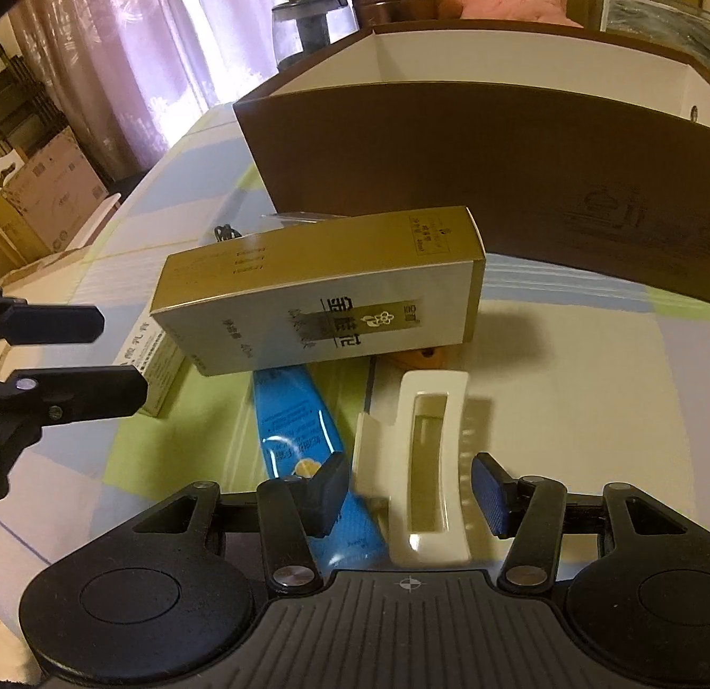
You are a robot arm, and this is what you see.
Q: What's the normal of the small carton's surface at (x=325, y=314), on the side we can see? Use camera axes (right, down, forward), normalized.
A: [0.02, 0.80, -0.60]
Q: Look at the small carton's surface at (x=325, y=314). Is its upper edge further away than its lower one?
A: No.
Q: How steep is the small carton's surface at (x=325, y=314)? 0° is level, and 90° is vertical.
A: 89 degrees.
